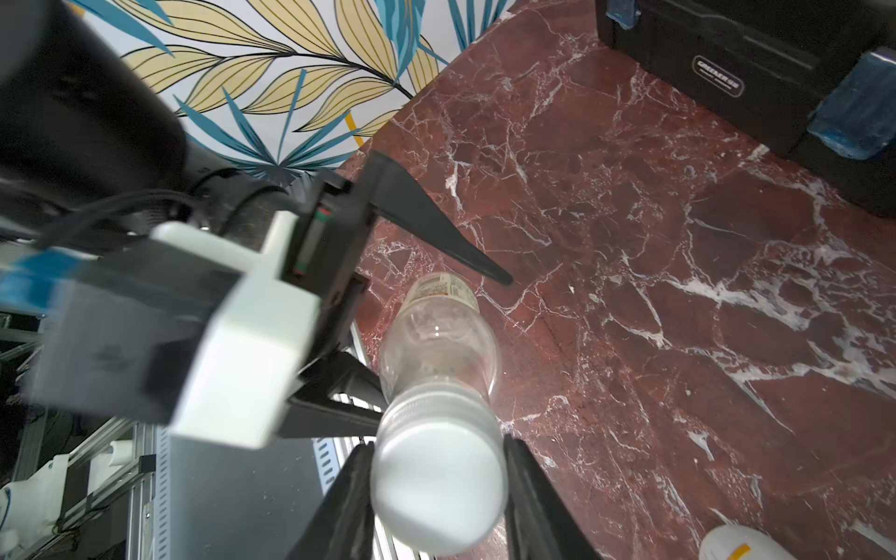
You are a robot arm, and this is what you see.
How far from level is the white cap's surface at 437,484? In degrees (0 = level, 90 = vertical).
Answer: 31°
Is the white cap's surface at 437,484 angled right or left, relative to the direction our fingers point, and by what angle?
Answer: 0°
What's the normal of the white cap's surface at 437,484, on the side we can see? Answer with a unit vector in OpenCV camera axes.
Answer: [0.02, 0.00, -1.00]
